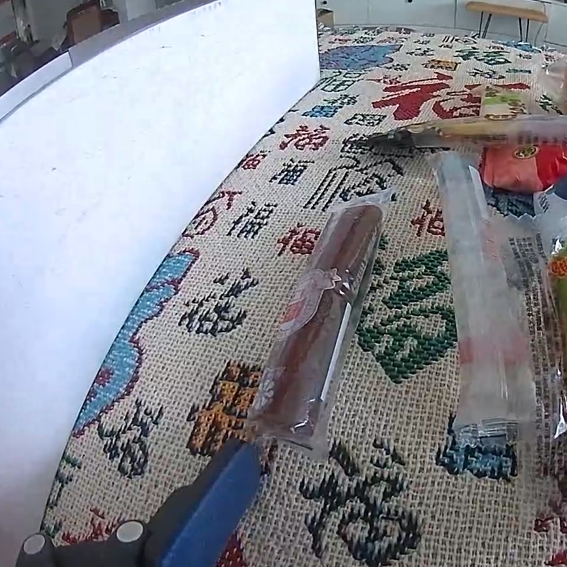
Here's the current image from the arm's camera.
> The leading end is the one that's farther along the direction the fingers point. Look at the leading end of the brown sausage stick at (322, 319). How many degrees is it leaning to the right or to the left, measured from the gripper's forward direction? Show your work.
Ends: upper (372, 190); lower (279, 451)
Axis, lower to upper (right, down, forward): [0.34, -0.72, 0.60]
Fingers: [0.33, -0.16, 0.93]
Result: 9° to the right.
